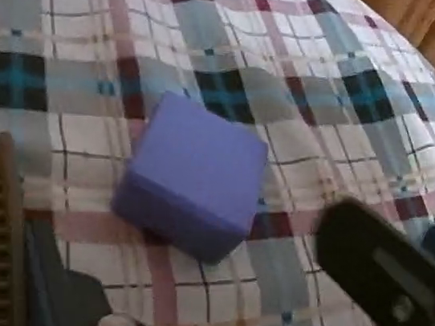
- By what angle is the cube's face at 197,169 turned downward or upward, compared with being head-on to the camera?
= 33 degrees up
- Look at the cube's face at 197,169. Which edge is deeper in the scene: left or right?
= right
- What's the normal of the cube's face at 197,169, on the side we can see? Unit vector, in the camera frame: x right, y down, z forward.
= x=0.46, y=-0.51, z=-0.73
